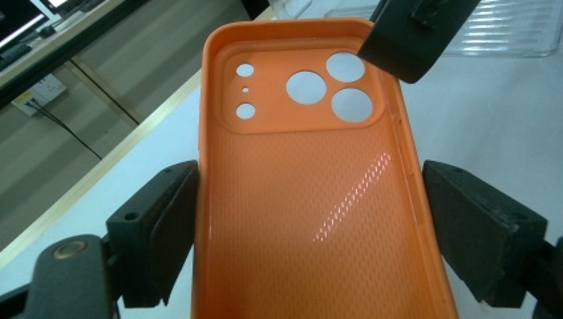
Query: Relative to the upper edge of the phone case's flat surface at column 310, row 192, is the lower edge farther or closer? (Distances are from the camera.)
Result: Closer.
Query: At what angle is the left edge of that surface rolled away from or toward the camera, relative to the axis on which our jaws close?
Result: 1° toward.
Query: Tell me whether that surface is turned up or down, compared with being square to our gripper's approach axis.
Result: Up.
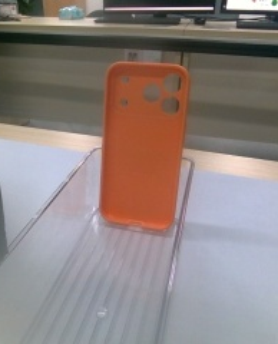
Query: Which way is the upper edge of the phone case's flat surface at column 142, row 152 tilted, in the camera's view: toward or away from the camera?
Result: Toward.
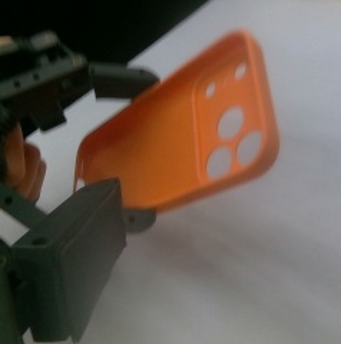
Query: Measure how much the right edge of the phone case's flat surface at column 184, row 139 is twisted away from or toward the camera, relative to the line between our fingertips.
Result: 39° toward.
